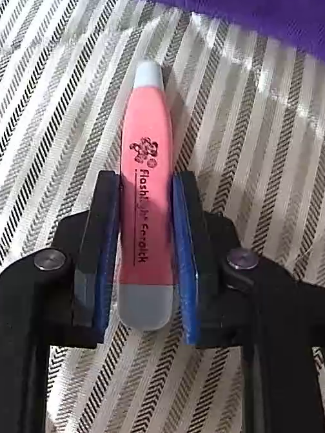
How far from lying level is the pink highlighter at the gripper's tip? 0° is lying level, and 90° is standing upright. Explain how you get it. Ends: lower x=148, y=331; upper x=147, y=60
Axis, upper to lower (right, down, forward): (0.02, 0.98, -0.19)
Up: (-0.04, -0.14, -0.99)
Result: 3°.
